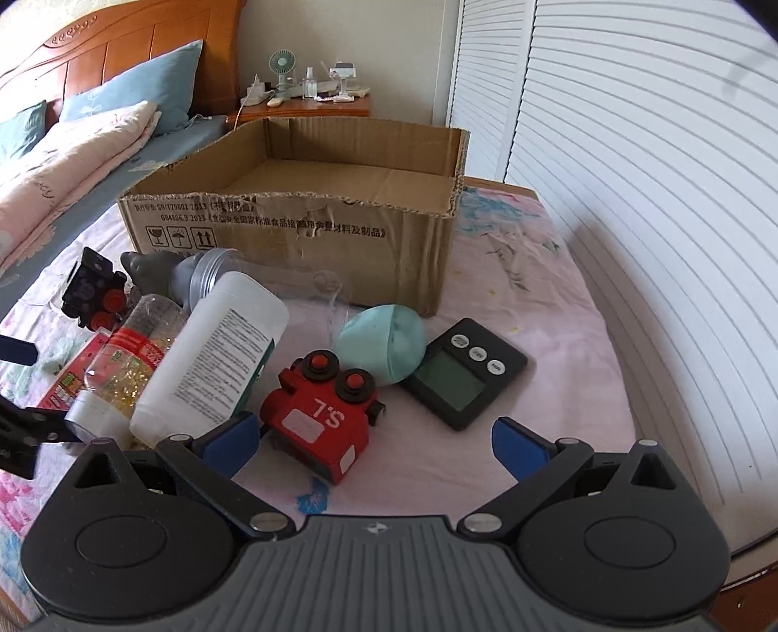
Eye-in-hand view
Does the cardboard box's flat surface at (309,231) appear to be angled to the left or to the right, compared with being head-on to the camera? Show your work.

Normal (right, down, forward): (-0.18, 0.65, -0.73)
Result: To the left.

